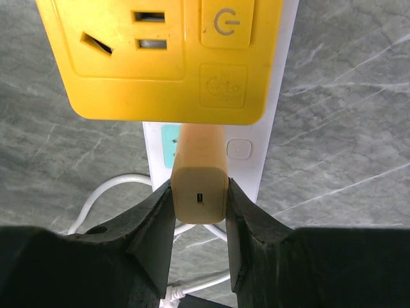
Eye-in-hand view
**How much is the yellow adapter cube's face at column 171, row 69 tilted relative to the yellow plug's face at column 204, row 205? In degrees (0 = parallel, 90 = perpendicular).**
3 degrees

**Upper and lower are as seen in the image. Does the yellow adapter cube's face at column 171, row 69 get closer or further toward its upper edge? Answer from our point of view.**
closer

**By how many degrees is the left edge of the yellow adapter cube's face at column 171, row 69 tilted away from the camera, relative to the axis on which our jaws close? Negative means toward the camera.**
1

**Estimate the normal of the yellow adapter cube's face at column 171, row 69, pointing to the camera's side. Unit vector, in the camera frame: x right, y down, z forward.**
(-0.04, 0.61, -0.79)

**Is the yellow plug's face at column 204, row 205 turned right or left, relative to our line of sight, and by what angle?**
0 degrees

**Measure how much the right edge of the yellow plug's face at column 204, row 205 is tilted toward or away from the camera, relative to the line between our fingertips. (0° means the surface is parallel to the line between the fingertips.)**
2 degrees away

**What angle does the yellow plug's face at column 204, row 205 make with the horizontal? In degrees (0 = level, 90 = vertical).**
3 degrees

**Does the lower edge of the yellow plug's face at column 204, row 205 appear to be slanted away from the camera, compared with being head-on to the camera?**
yes

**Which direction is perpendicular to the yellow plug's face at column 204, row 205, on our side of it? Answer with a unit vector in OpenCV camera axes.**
(0.00, 0.59, -0.81)

